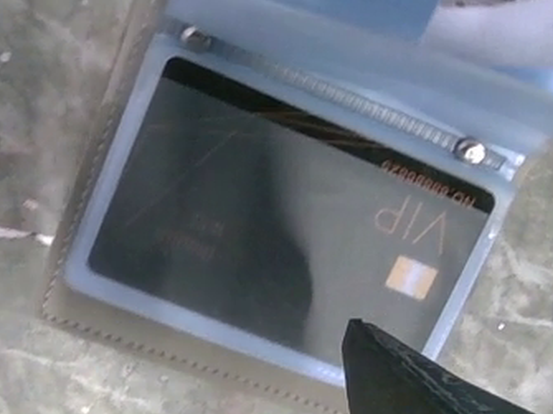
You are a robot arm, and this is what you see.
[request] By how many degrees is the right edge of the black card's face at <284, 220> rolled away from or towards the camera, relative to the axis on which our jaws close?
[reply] 3 deg away
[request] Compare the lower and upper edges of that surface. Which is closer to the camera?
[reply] Upper
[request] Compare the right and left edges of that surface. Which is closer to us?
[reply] Left
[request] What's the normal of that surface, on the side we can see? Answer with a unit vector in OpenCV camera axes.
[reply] x=0.16, y=0.17, z=-0.97
